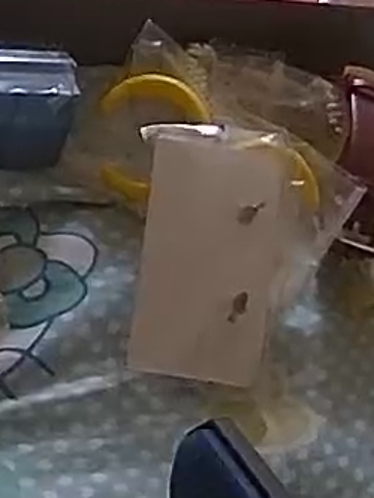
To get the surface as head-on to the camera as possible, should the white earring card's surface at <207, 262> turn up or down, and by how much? Turn it down by 7°.
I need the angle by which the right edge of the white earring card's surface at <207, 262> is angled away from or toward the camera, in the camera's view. Away from the camera by 23°.
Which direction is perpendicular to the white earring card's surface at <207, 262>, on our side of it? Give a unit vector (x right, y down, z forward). (0.36, -0.13, -0.92)
